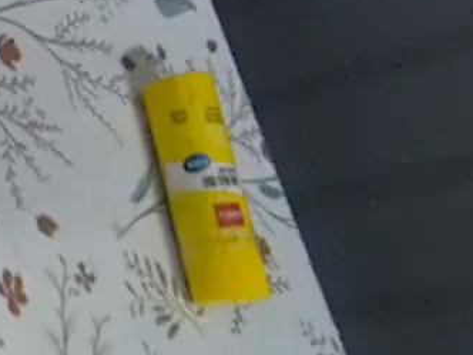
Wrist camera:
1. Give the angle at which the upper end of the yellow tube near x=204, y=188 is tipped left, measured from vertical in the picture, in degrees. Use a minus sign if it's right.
14
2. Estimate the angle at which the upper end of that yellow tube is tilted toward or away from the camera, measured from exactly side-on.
away by 9 deg
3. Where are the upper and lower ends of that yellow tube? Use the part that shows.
x=175, y=75 and x=234, y=304
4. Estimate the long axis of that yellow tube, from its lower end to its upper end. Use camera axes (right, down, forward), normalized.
(-0.21, -0.97, 0.16)
